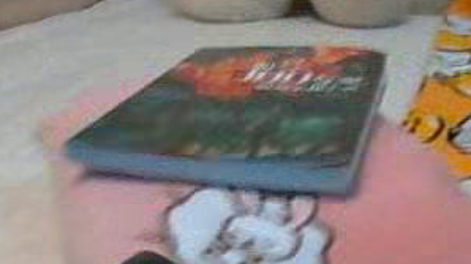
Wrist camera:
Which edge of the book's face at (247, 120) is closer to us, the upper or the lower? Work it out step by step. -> Normal (right, down, forward): [-0.06, -0.93, -0.36]
Result: lower
